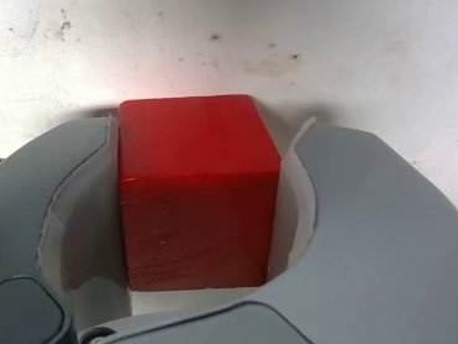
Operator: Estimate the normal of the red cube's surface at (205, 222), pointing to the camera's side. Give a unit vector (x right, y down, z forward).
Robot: x=0.16, y=0.53, z=-0.83
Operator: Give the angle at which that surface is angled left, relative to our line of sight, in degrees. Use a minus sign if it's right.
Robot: -9
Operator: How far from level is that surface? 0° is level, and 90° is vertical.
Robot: 2 deg.
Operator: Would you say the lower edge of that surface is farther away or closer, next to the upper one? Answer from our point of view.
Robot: Farther away.
